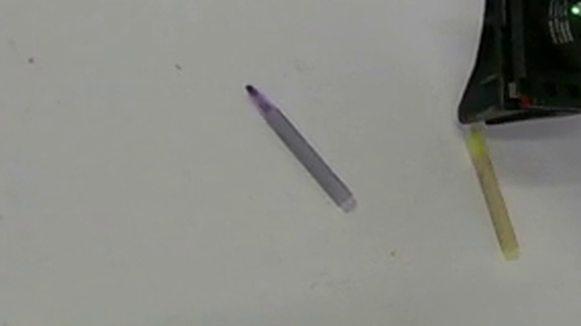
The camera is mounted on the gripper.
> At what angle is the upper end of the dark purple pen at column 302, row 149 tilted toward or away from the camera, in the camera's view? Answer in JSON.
{"direction": "away", "degrees": 21}
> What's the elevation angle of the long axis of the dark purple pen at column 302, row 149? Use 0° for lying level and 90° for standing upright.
1 deg.
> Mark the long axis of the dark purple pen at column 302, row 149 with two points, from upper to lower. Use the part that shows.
column 247, row 86 and column 353, row 209
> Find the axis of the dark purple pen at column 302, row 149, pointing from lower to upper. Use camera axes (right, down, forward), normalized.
[-0.60, -0.72, 0.36]
